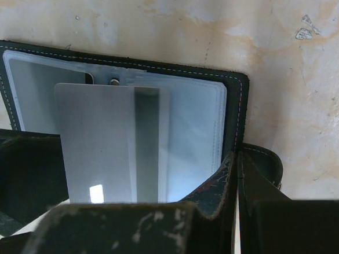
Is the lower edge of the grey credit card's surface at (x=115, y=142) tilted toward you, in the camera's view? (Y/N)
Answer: N
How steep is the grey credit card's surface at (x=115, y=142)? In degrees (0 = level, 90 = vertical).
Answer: 33°.
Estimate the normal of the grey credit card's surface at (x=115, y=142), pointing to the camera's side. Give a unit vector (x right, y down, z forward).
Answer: [0.15, 0.36, -0.92]
